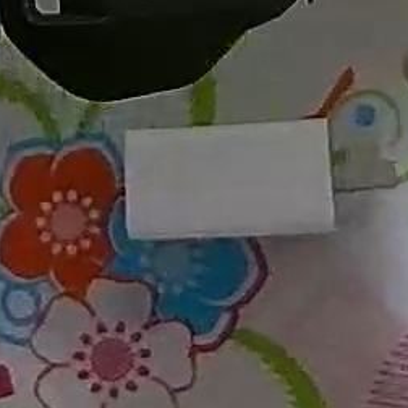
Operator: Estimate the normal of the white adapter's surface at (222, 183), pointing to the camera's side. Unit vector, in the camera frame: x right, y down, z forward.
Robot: [-0.05, -0.04, -1.00]
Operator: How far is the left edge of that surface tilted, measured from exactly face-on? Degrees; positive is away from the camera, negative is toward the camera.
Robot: 2
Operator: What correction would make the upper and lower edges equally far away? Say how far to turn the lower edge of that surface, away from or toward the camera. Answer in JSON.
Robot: {"turn": "away", "degrees": 3}
